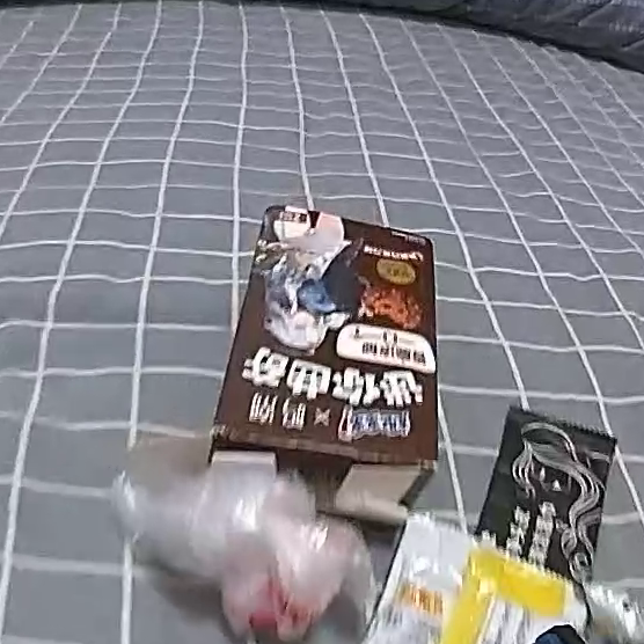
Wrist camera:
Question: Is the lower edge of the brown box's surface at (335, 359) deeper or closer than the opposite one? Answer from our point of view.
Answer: closer

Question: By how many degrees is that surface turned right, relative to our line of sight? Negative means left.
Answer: 12

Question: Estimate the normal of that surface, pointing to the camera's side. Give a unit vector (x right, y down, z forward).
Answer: (0.14, -0.69, -0.71)

